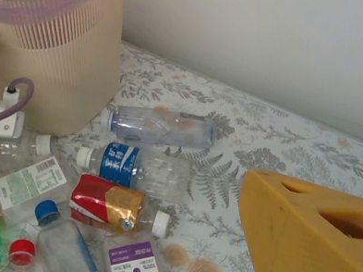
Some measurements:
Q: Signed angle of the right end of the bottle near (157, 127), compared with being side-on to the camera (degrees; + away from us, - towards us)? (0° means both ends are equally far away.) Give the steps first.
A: Ends: right (216, 134); left (100, 121)
Axis, left to right (right, down, forward): x=1.00, y=0.09, z=-0.03
Result: -6
